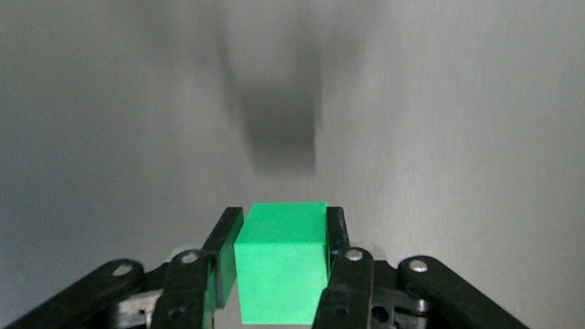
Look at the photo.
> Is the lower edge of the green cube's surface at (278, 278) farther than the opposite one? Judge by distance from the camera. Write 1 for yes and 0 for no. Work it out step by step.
Normal (right, down, forward): [-0.08, 0.31, -0.95]
Result: 1
